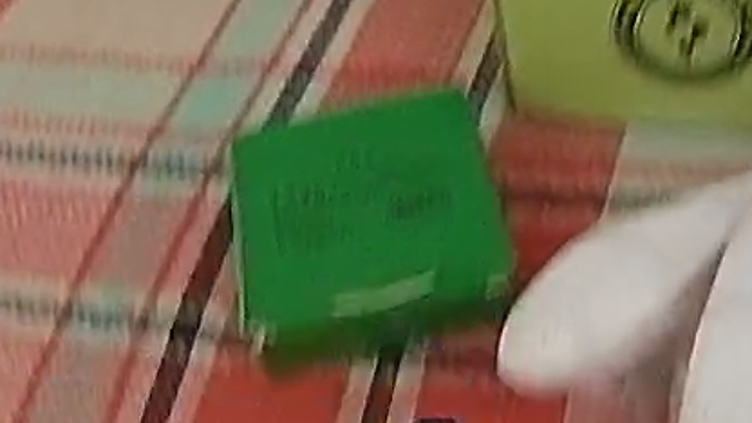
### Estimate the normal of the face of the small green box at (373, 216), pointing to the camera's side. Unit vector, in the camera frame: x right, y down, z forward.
x=-0.19, y=-0.64, z=-0.75

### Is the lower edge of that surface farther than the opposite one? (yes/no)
No

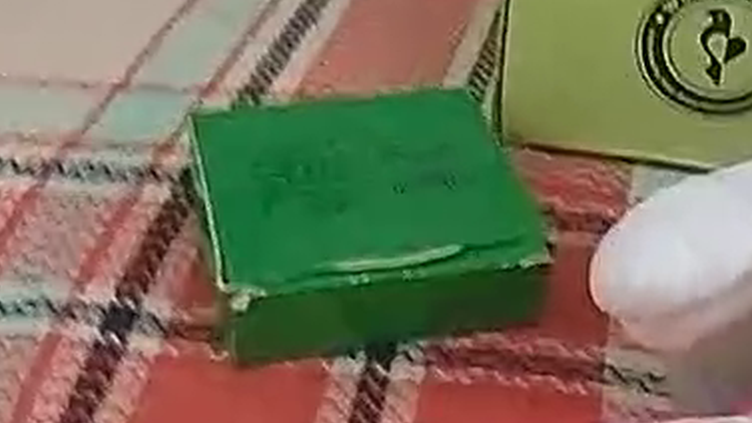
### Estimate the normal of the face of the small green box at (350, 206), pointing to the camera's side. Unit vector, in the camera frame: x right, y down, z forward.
x=0.02, y=-0.81, z=-0.58

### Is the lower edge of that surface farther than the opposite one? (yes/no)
No

